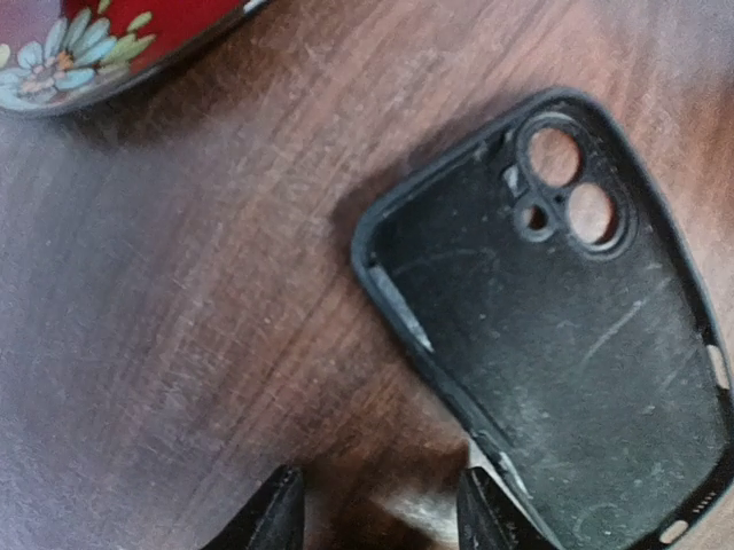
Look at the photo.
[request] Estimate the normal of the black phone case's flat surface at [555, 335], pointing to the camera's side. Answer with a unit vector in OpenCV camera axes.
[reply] x=-0.01, y=0.04, z=-1.00
